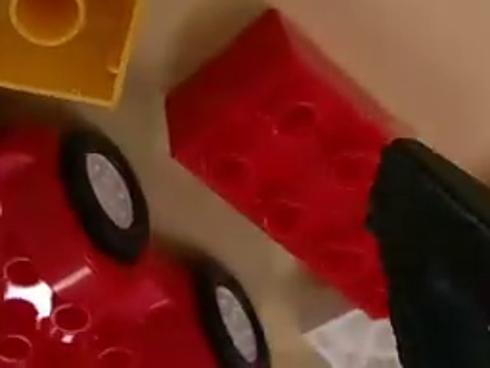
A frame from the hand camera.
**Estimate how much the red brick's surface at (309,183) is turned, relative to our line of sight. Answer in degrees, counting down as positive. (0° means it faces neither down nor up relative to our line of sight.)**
45

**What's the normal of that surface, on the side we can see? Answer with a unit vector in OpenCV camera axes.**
(-0.04, 0.71, -0.70)

